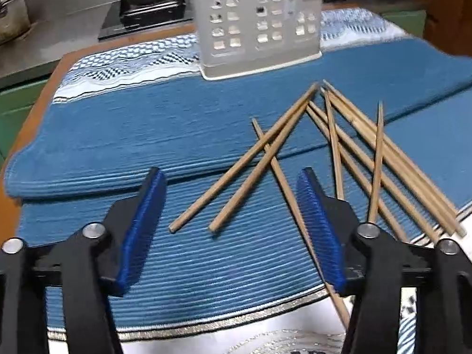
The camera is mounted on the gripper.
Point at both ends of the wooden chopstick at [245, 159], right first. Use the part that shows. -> [317, 84] and [170, 231]
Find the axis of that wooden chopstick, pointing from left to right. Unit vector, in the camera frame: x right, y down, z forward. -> (0.64, -0.65, 0.41)
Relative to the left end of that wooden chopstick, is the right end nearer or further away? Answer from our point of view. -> further away
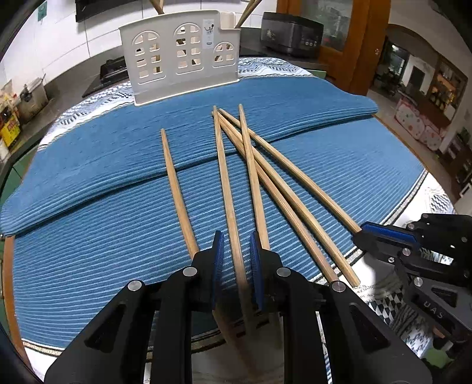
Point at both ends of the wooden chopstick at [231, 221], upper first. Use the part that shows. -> [214, 105] and [252, 335]
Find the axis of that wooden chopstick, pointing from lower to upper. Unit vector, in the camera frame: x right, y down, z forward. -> (-0.16, -0.82, 0.54)
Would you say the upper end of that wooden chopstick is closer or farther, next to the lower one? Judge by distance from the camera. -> farther
